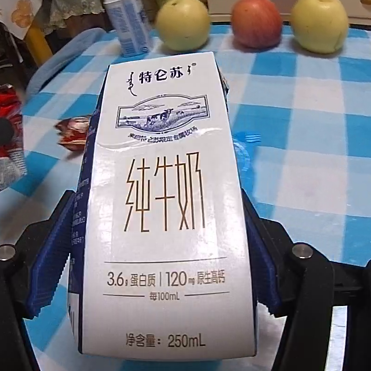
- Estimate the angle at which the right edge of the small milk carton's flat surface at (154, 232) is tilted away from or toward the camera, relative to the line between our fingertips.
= 6° toward the camera
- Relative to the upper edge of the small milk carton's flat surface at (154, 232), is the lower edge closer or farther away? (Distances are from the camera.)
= closer
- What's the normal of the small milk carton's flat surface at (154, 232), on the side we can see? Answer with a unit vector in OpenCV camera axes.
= x=-0.02, y=-0.44, z=-0.90
